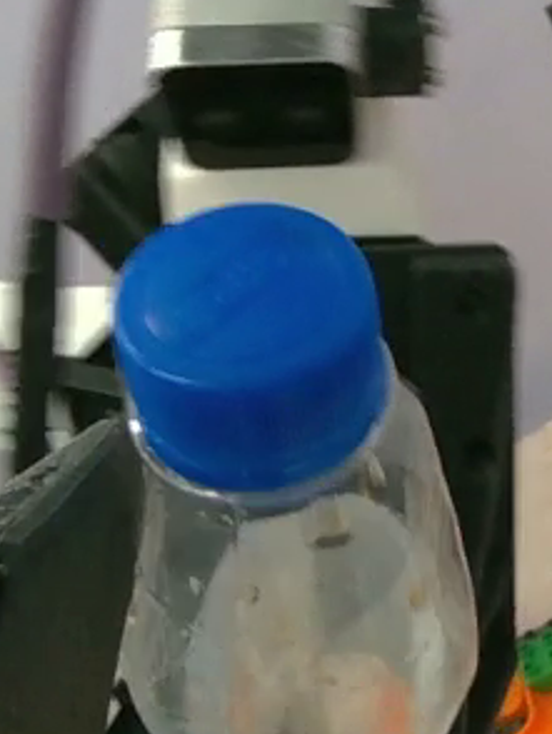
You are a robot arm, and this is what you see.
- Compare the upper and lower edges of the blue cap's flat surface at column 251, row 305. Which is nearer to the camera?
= lower
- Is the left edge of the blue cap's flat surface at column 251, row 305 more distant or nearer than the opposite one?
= more distant
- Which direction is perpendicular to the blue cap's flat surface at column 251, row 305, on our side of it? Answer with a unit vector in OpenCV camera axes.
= [-0.11, -0.59, -0.80]
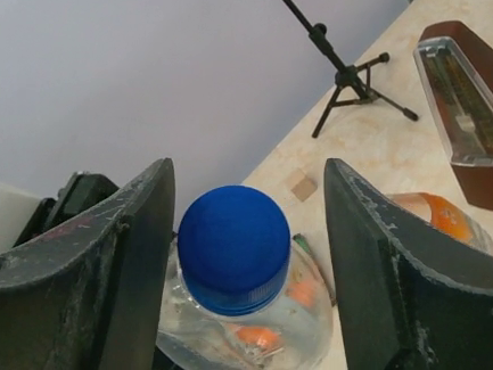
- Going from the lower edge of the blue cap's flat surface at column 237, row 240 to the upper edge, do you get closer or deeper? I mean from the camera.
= deeper
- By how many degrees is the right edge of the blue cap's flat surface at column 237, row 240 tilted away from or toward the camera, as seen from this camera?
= away by 7 deg
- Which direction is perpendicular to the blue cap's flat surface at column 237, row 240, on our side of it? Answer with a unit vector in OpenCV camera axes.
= [0.13, -0.35, -0.93]
